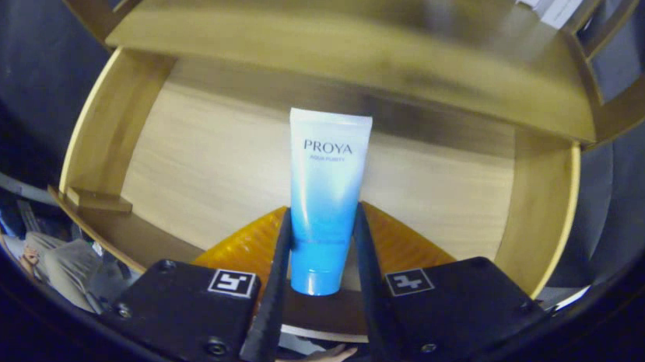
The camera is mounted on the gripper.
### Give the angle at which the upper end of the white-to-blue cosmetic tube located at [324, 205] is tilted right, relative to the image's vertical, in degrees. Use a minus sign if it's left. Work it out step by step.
Ends: upper [333, 111]; lower [315, 295]
Result: 6

